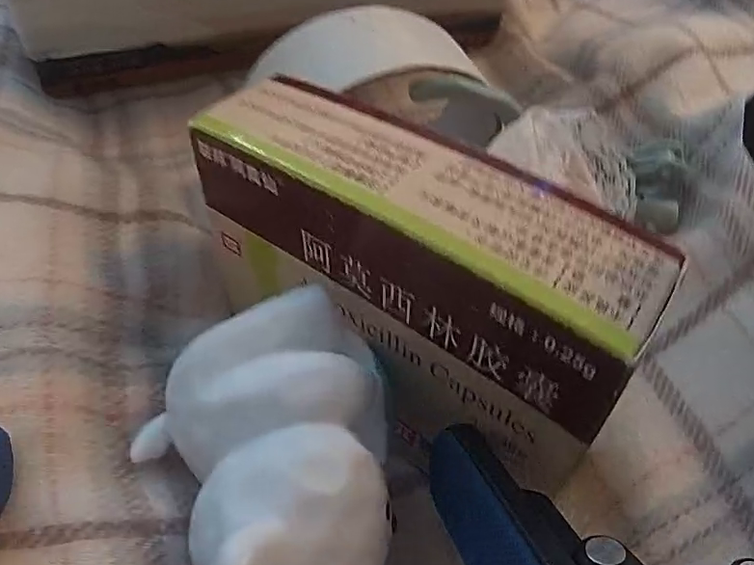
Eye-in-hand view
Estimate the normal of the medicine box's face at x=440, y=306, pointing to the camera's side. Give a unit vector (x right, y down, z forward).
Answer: (-0.62, 0.52, -0.59)
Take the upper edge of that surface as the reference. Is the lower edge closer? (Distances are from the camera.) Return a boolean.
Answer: false
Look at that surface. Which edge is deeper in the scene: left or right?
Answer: the left edge
